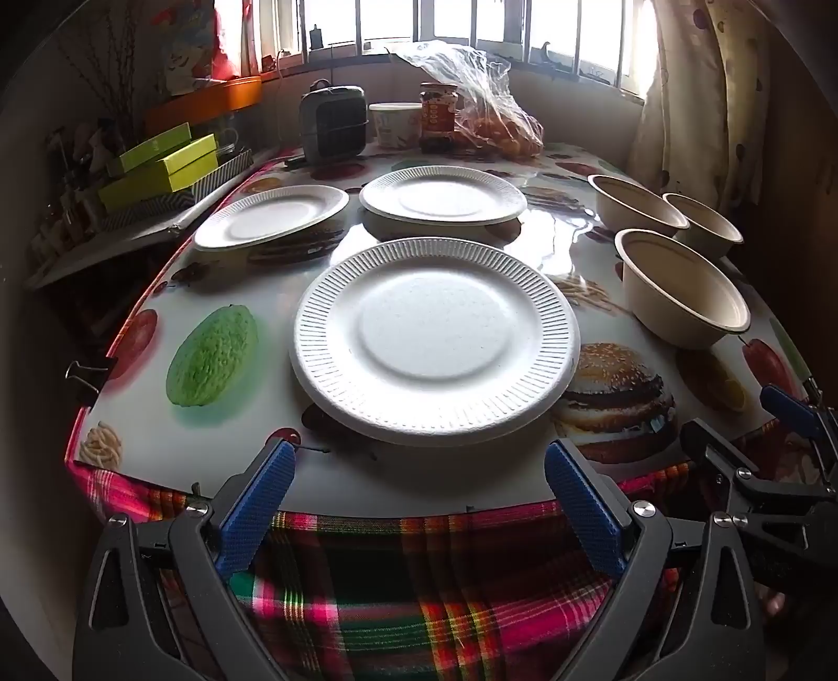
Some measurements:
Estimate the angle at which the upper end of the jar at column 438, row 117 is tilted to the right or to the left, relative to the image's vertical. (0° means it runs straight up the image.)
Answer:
Right by 2 degrees.
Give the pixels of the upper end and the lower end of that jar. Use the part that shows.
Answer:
column 439, row 82 and column 437, row 152
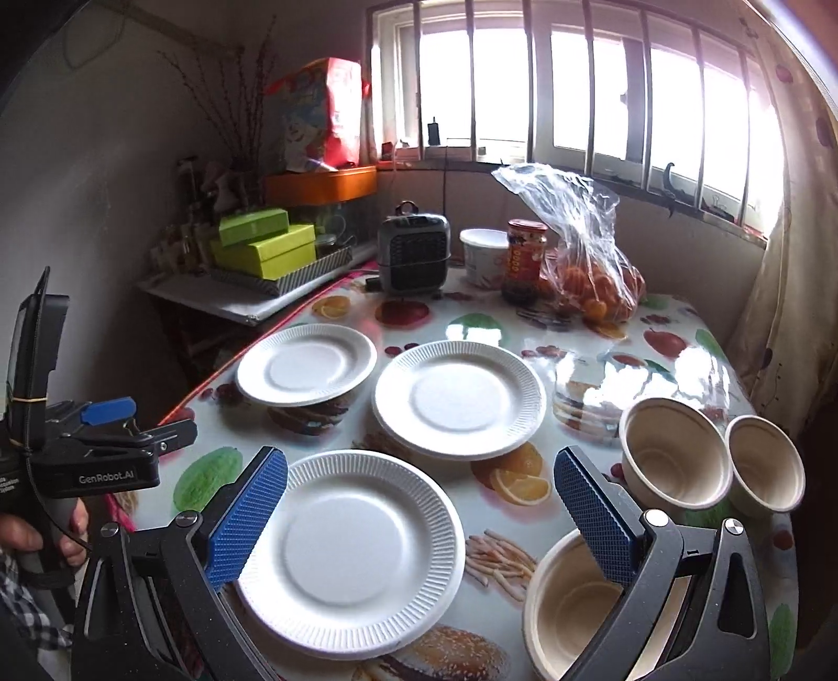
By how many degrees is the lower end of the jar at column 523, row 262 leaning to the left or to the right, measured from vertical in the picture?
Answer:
Left by 8 degrees.
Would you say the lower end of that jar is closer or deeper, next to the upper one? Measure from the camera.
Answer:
Deeper.
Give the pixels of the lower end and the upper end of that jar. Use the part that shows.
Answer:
column 517, row 305 and column 528, row 220
